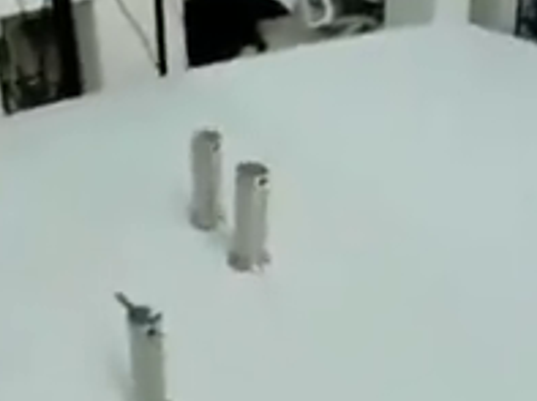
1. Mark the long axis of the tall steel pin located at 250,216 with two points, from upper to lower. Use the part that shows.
253,162 and 247,271
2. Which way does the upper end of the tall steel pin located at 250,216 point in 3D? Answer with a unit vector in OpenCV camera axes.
x=0.07, y=-0.88, z=-0.46
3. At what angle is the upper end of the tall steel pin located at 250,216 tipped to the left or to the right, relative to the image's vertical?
3° right.
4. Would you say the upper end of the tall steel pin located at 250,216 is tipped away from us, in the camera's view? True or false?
False.
